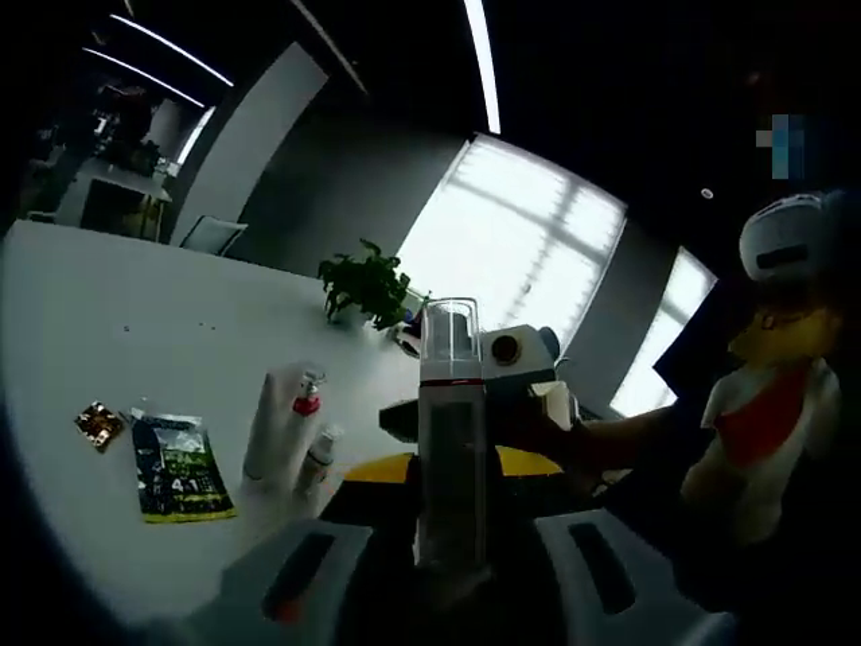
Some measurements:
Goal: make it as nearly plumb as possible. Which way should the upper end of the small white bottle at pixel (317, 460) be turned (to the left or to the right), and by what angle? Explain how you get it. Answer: Ends: upper (333, 424); lower (302, 496)
Axis, lower to upper (right, down, forward): x=0.48, y=-0.88, z=-0.07
Up: x=0.49, y=-0.87, z=-0.12
Result: 0°
